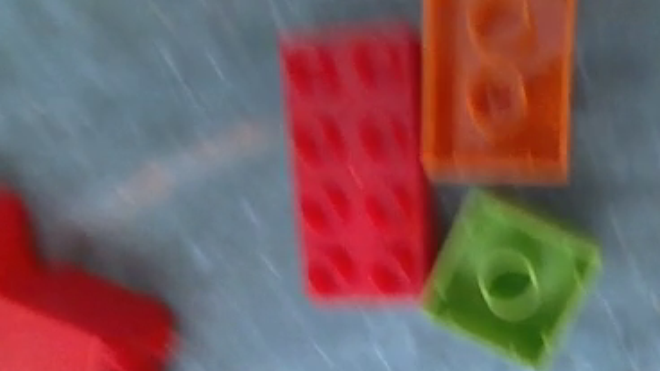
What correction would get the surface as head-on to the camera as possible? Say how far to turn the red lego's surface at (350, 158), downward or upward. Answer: turn it up by 4°
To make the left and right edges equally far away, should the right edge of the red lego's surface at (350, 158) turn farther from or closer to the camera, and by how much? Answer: turn it farther from the camera by 18°
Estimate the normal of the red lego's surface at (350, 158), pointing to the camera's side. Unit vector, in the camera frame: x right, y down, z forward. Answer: x=-0.33, y=0.11, z=-0.94
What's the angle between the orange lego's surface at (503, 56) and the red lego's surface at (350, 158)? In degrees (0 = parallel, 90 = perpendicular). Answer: 5°
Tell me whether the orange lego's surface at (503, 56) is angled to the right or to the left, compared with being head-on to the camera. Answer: left
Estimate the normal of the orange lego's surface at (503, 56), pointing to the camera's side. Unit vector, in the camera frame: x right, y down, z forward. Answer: x=-0.41, y=0.13, z=-0.90
